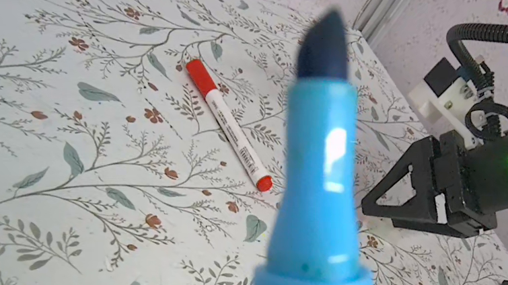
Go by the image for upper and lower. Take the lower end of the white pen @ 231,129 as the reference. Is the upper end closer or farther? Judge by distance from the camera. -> Farther.
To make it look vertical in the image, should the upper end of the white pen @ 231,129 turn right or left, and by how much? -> Turn it right by 30 degrees.
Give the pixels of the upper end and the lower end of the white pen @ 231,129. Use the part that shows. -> 191,60 and 267,192
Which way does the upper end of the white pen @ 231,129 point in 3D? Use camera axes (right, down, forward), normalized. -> [-0.47, -0.74, 0.49]
